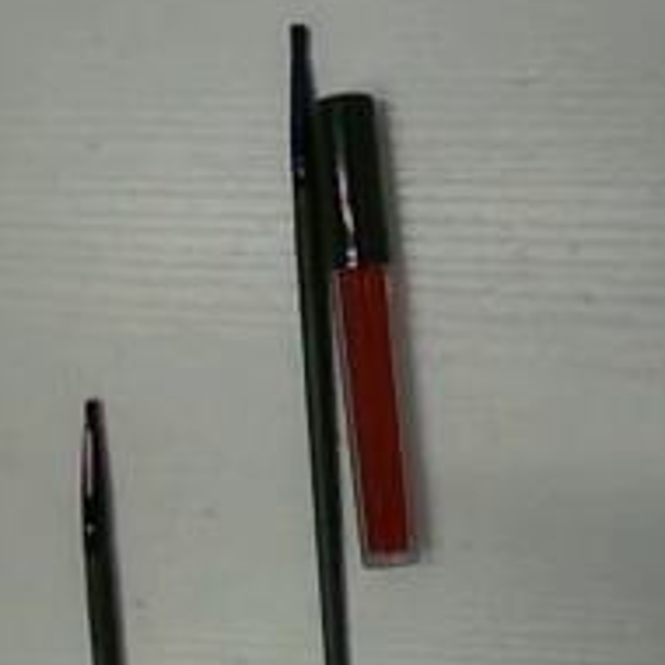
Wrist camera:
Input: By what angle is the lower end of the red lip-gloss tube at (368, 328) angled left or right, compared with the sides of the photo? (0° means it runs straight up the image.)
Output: right by 5°
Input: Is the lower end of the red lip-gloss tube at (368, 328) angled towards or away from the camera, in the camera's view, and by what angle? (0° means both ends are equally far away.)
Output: 0°
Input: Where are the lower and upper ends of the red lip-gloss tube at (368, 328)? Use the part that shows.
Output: (389, 565) and (346, 95)
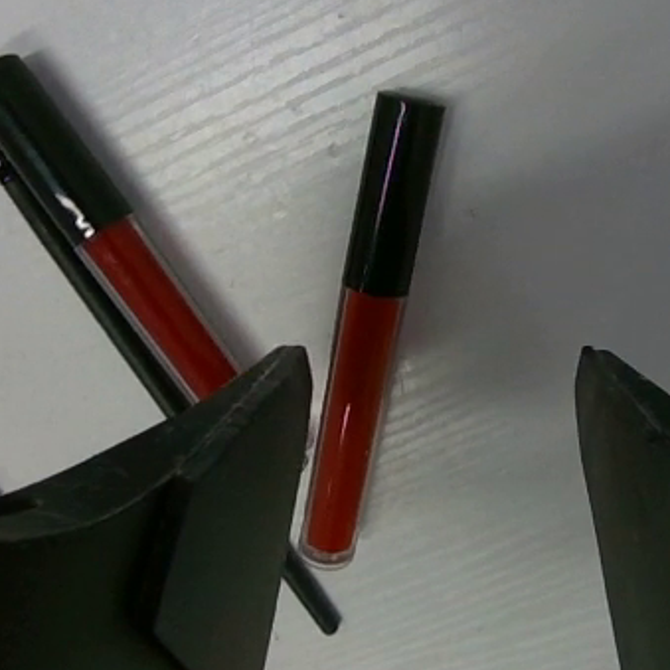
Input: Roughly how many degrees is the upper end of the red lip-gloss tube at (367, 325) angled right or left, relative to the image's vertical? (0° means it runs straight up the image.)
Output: right by 11°
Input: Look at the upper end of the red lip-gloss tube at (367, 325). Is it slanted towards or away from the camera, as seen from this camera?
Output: towards
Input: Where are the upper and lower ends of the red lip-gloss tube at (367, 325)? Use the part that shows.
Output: (412, 96) and (320, 566)
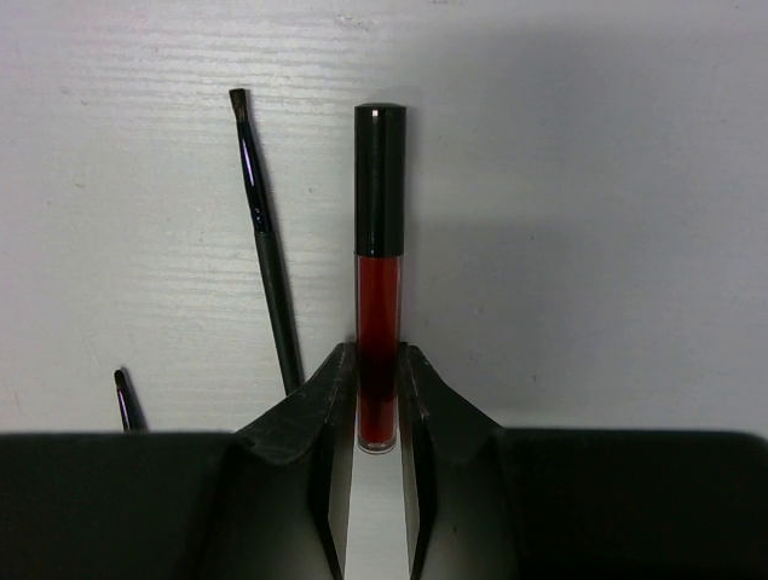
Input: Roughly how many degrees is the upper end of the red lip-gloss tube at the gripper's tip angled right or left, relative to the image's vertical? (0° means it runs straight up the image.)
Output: right by 1°
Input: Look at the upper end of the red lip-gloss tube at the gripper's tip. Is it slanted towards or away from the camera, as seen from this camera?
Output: towards
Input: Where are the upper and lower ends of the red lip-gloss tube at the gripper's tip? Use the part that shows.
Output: (381, 104) and (376, 453)
